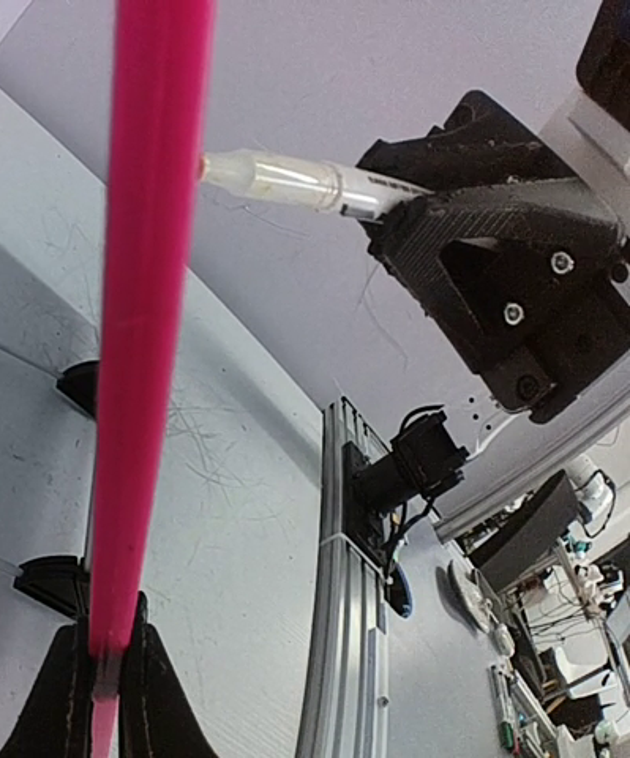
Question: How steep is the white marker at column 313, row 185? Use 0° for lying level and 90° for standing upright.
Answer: 25°

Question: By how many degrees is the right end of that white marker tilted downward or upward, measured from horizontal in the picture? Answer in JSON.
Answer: {"direction": "down", "degrees": 9}

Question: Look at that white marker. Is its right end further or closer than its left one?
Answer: further

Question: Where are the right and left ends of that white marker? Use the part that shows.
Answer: column 425, row 206 and column 200, row 170

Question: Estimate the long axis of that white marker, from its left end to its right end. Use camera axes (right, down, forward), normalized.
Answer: (0.73, -0.09, 0.68)

